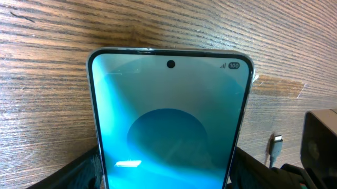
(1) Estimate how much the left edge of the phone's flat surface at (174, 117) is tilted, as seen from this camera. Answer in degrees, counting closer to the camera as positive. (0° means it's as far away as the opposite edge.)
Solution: 6
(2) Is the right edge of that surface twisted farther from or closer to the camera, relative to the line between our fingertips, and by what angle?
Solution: Farther by 4°.
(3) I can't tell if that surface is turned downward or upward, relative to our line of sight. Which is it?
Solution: Down.
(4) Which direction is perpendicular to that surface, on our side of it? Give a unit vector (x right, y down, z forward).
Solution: x=0.06, y=0.39, z=-0.92
